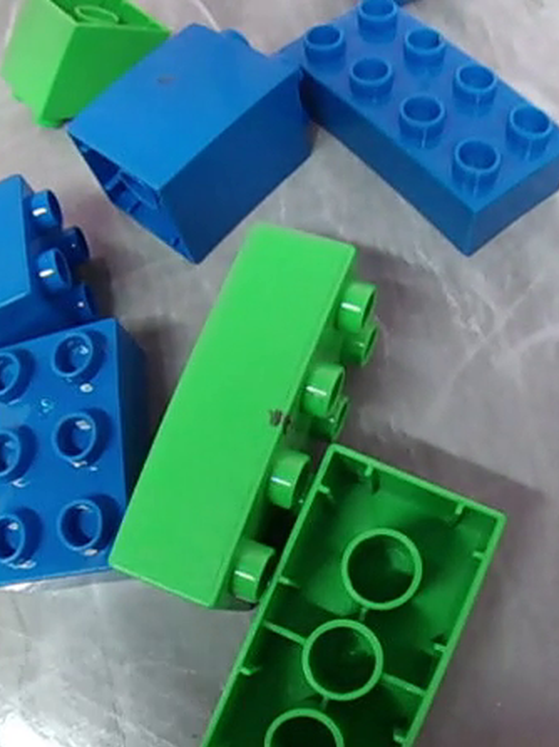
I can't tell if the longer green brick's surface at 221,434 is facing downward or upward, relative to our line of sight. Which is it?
Up
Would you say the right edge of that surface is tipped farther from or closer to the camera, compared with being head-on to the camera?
Closer
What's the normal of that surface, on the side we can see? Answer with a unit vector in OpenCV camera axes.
[-0.12, -0.34, -0.93]
